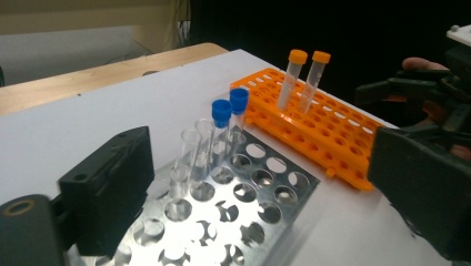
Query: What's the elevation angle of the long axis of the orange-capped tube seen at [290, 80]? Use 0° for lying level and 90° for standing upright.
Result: 88 degrees
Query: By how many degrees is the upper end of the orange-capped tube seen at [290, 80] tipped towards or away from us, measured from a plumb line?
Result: 1 degree away from us
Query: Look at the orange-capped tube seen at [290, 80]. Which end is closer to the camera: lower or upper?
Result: the upper end
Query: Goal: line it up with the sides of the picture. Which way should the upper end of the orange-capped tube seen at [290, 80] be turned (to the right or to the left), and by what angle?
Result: turn it 19 degrees to the left
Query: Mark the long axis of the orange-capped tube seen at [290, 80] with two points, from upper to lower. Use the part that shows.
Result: [300, 50] and [279, 109]
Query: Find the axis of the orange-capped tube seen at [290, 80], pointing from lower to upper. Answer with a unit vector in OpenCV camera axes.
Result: x=0.18, y=-0.77, z=-0.61
